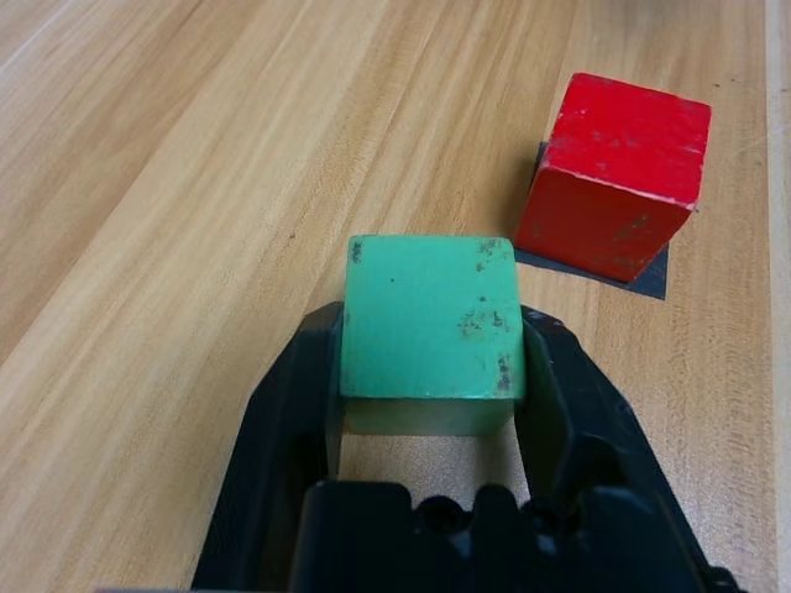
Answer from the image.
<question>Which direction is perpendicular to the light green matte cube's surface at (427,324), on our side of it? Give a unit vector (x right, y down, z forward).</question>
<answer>(0.00, -0.41, -0.91)</answer>
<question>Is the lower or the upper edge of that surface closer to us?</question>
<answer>lower</answer>
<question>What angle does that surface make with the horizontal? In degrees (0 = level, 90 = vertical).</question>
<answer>4 degrees</answer>
